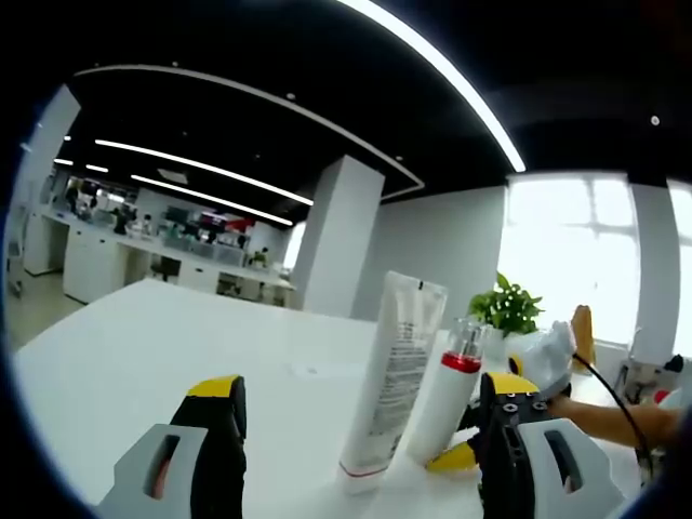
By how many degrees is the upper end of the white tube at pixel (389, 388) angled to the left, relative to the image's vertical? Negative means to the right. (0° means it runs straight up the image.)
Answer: -18
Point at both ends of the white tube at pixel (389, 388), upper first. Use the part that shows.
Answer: (419, 278) and (349, 492)
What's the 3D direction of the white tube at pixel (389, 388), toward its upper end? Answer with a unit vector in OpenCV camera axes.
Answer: [0.26, -0.95, 0.16]
